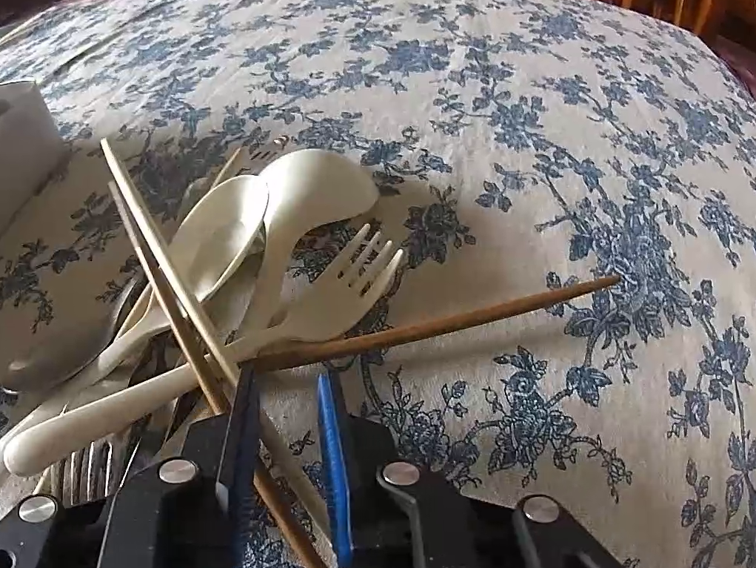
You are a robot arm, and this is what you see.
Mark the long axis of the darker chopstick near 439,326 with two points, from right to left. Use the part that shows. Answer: 621,278 and 253,365
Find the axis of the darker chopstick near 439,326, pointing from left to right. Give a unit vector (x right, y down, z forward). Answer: [0.96, -0.19, 0.19]
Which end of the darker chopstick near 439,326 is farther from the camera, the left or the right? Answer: right
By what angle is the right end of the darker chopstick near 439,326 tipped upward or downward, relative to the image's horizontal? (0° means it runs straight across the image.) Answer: up by 13 deg
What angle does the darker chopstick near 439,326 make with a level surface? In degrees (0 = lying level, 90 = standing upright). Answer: 1 deg
